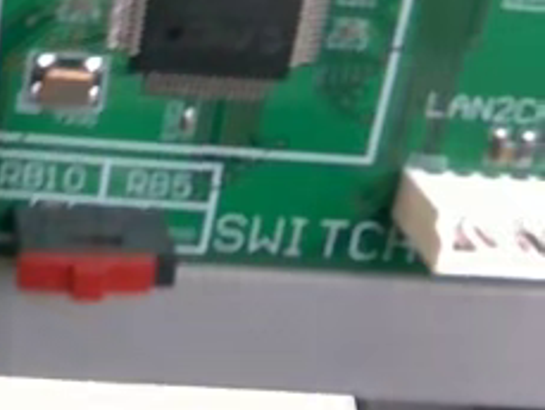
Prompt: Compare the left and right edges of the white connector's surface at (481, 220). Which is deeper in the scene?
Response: Right.

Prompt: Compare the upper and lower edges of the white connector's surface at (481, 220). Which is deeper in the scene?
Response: Upper.

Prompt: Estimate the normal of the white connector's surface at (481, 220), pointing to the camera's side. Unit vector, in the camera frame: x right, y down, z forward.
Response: x=0.40, y=-0.40, z=-0.82

